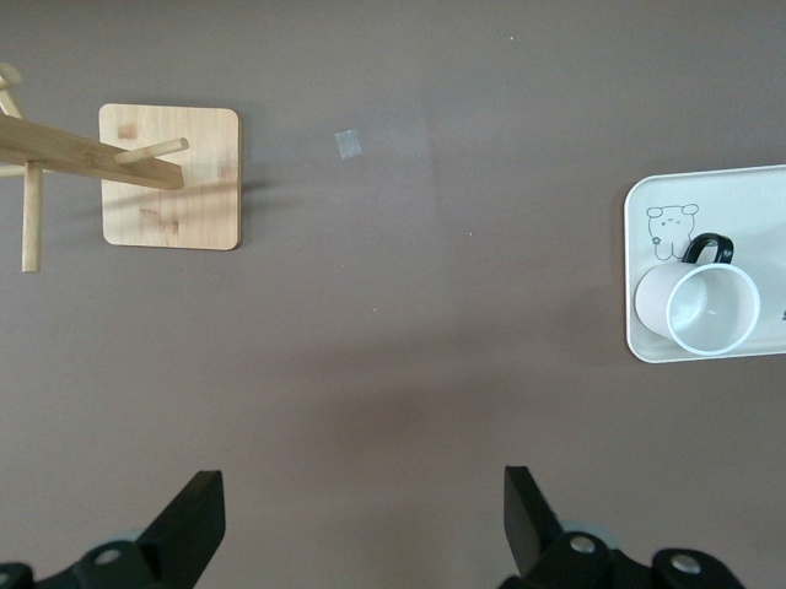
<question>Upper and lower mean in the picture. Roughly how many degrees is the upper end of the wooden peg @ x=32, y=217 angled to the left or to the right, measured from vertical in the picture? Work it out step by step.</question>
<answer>Ends: upper x=33, y=162; lower x=30, y=272
Result: 2° to the right</answer>
